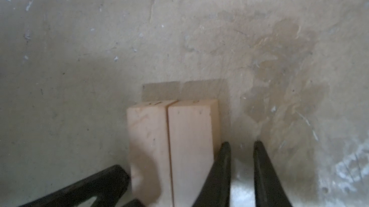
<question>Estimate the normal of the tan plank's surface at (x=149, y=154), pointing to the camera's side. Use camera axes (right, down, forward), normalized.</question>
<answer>x=-0.46, y=0.22, z=-0.86</answer>
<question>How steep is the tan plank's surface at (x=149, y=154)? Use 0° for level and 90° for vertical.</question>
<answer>1 deg.</answer>
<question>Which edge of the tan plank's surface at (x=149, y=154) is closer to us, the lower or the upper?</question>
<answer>Upper.</answer>
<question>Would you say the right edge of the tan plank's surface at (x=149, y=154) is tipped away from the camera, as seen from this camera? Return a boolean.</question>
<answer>False</answer>
